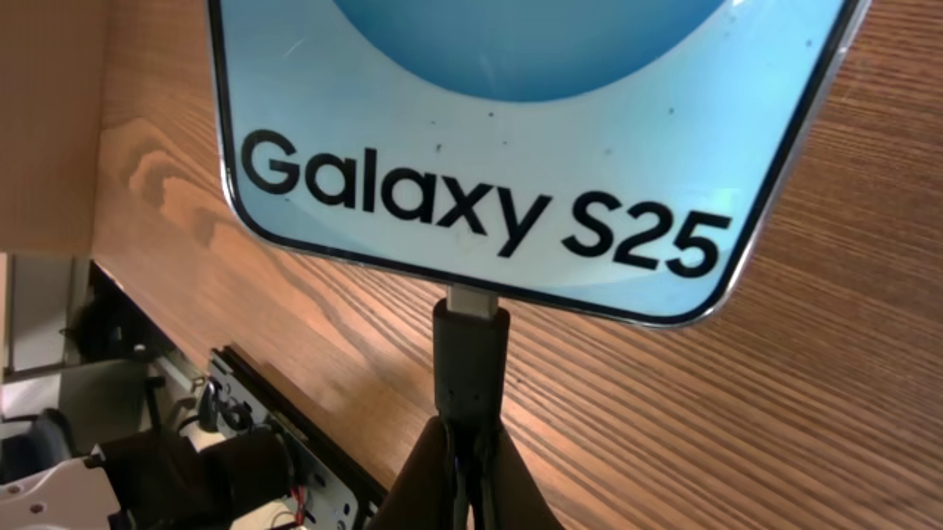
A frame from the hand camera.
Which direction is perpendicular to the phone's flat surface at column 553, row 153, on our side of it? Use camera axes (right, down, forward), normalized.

x=-0.22, y=0.40, z=-0.89

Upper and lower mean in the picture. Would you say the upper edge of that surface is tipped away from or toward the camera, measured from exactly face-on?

Toward

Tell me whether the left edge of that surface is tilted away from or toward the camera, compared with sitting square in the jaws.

Away

